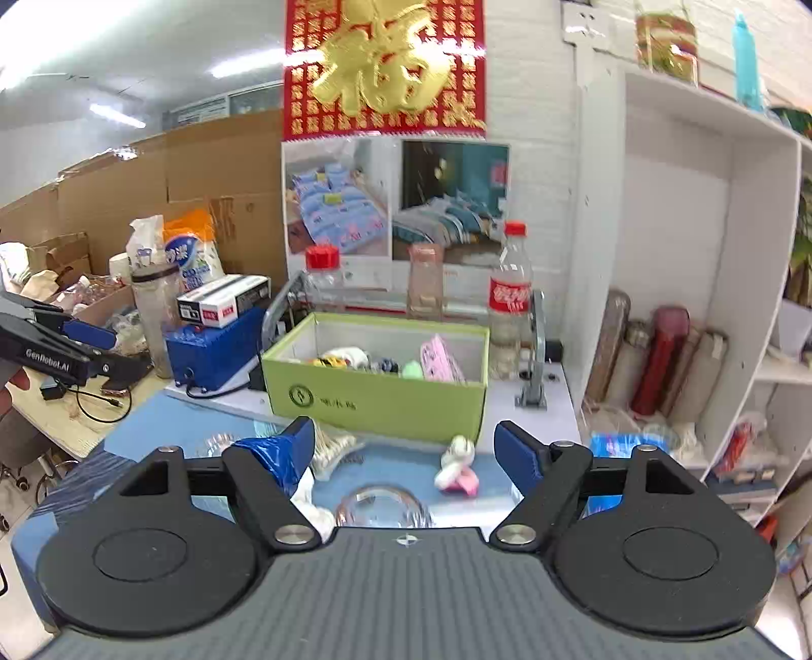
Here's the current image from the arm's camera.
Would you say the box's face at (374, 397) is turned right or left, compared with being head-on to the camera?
left
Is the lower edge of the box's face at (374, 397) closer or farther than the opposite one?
farther
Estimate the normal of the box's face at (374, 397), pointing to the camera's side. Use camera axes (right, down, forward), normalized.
x=-0.22, y=0.39, z=-0.90
